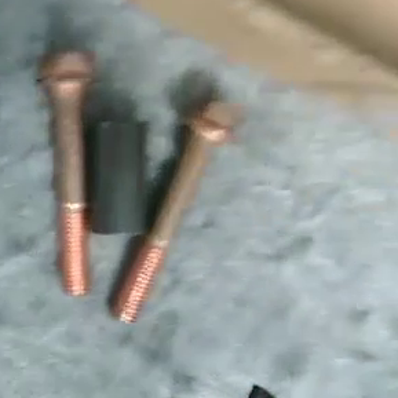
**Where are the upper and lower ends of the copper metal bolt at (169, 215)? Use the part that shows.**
(221, 101) and (122, 321)

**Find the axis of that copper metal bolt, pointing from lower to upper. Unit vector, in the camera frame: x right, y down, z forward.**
x=0.39, y=-0.92, z=-0.03

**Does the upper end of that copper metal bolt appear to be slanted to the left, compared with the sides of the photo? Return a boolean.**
False

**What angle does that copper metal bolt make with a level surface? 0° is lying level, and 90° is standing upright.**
5 deg.

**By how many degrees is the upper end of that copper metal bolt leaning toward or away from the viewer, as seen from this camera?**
4 deg toward.

